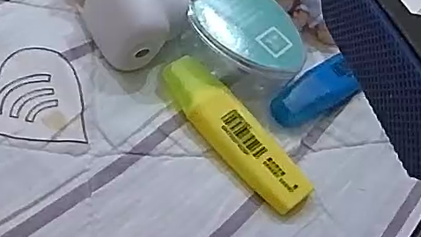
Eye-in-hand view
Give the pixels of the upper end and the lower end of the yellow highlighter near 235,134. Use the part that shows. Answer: 171,62 and 300,203
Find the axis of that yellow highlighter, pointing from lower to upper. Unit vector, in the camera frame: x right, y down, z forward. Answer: [-0.62, -0.74, 0.26]
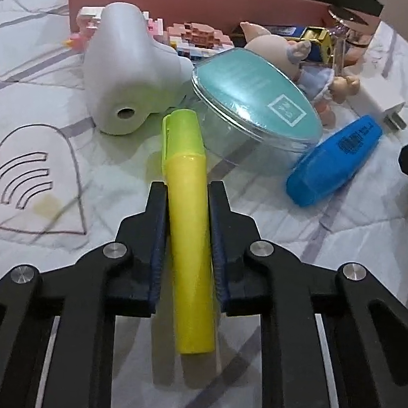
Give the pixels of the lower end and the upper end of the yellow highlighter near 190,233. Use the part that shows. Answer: 198,355 and 182,109
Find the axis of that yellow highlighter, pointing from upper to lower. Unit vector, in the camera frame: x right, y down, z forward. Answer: [0.09, 0.93, -0.35]
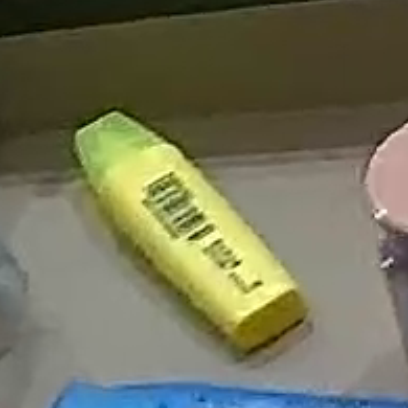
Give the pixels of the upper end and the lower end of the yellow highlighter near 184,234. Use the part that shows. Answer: 80,126 and 290,340
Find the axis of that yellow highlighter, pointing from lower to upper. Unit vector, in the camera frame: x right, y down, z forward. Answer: [-0.50, -0.48, 0.72]
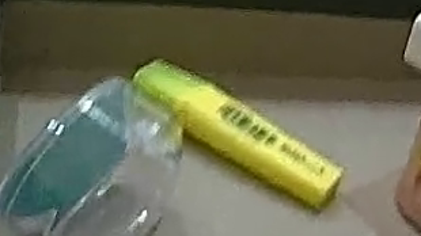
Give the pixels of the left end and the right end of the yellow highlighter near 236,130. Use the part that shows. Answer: 139,67 and 333,194
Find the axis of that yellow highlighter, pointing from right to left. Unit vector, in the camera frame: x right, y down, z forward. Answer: [-0.80, -0.52, 0.31]
